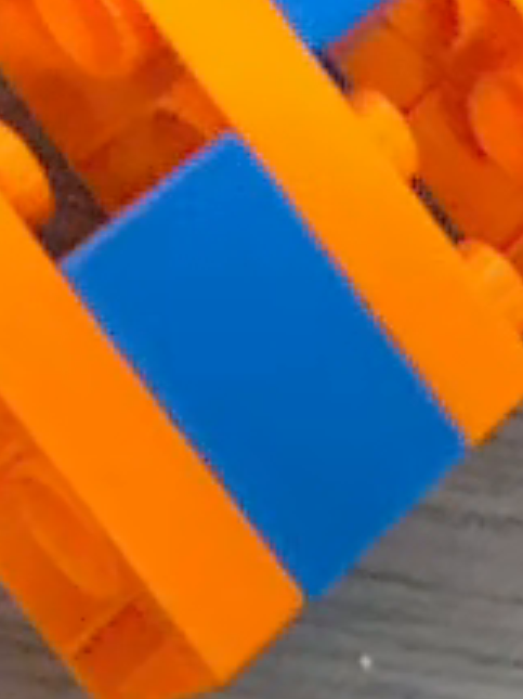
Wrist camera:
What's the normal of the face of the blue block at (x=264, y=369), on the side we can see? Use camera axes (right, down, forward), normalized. (0.34, -0.21, -0.92)
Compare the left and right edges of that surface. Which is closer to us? left
